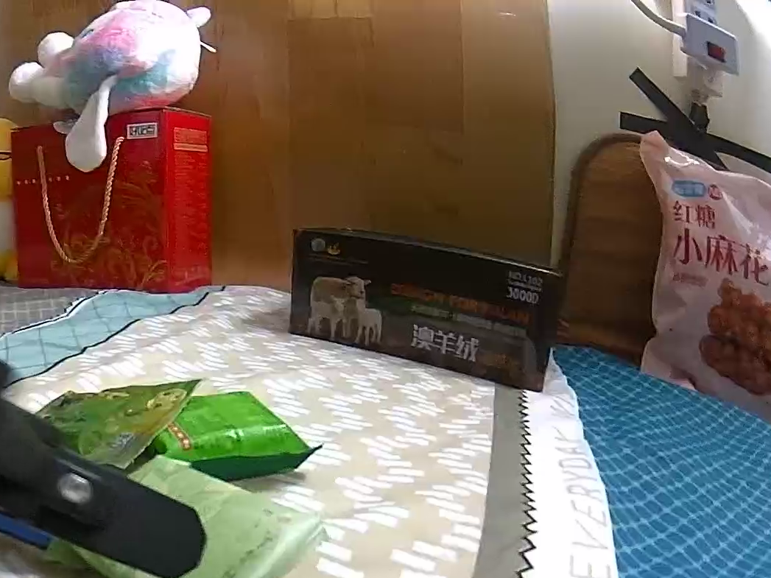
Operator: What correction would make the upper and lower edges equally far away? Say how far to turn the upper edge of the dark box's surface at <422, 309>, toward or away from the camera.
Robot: turn it away from the camera by 6 degrees
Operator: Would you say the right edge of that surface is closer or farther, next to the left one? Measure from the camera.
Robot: closer
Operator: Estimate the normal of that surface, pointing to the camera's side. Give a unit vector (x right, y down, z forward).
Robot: [-0.27, 0.07, -0.96]
